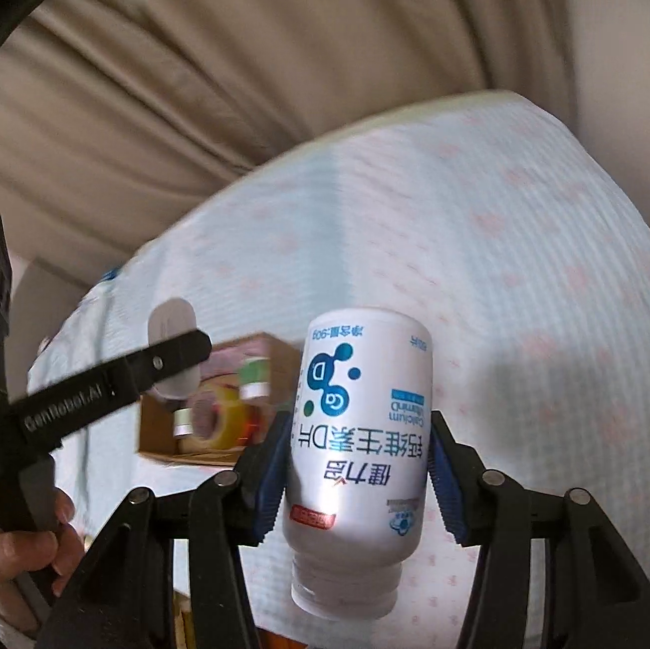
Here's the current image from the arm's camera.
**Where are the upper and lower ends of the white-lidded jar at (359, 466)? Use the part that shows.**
(374, 308) and (341, 620)

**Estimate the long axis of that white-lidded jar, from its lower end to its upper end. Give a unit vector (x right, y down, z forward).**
x=0.13, y=-0.94, z=0.30

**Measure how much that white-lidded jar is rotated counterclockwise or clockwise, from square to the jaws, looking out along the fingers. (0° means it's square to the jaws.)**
7 degrees CW.

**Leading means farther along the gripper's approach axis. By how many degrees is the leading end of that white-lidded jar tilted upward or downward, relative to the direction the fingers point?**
60 degrees up.

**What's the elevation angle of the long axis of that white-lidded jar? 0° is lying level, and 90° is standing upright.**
3 degrees.

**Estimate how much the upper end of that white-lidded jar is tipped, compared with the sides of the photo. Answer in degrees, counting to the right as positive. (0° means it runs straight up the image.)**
6

